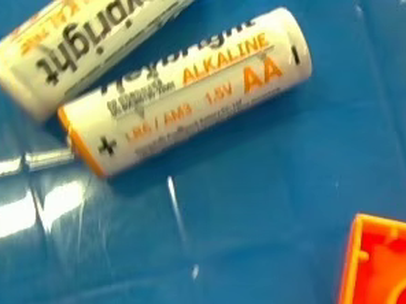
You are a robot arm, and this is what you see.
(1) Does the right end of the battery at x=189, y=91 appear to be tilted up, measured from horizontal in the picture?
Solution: Yes
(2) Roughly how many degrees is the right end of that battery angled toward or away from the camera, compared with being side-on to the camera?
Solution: 5 deg away
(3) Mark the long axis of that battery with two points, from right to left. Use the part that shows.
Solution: x=303, y=34 and x=74, y=149
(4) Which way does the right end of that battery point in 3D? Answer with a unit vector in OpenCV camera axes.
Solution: x=0.88, y=-0.47, z=0.06
